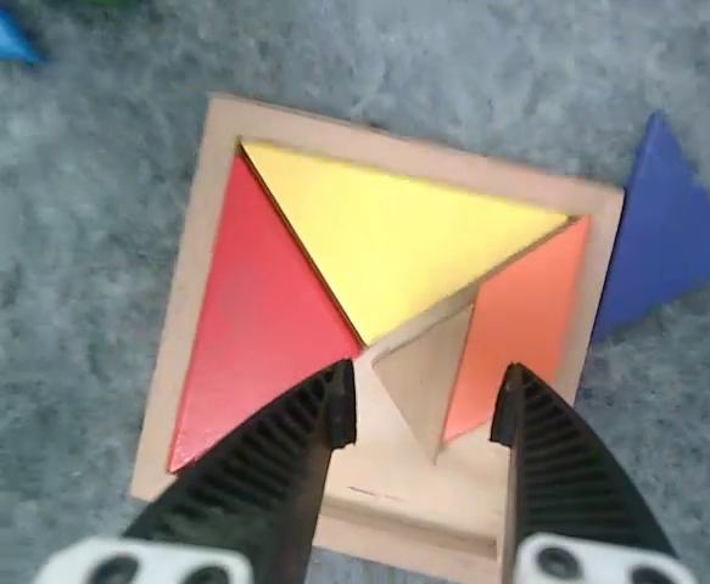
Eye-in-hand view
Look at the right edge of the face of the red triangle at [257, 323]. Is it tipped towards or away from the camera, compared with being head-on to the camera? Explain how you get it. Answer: Normal (right, down, forward): x=-0.15, y=0.04, z=-0.99
Result: Towards.
